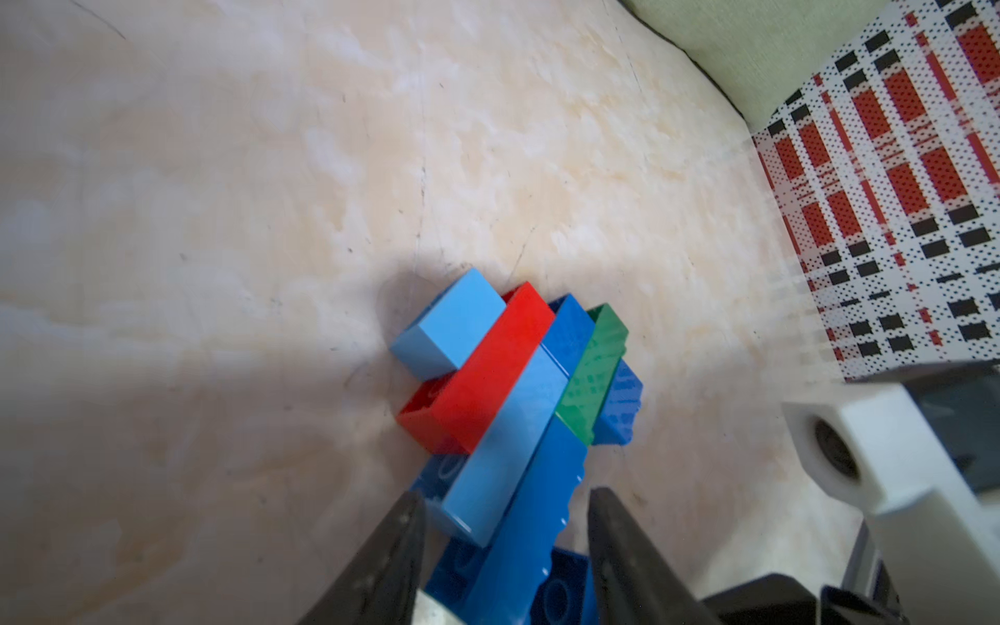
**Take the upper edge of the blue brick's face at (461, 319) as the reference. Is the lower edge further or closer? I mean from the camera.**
Closer.

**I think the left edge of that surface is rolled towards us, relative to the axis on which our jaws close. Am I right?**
Yes.

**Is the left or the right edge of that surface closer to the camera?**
Left.

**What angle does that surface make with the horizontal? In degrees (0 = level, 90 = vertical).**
2 degrees.

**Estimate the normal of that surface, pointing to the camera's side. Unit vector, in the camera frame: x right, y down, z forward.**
x=0.54, y=-0.27, z=-0.80

